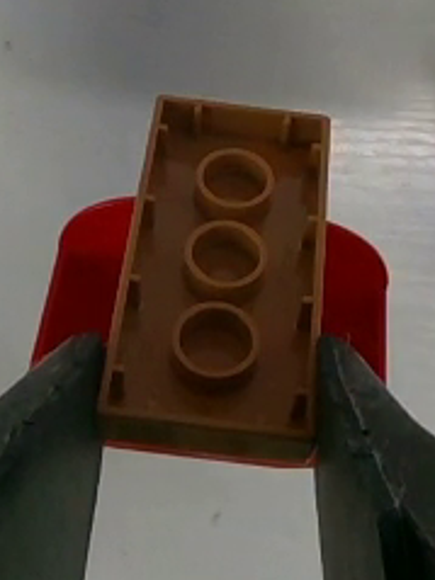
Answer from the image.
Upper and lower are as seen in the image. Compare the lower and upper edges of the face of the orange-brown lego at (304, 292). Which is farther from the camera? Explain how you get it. Normal (right, down, forward): [0.05, -0.52, -0.85]
Result: the upper edge
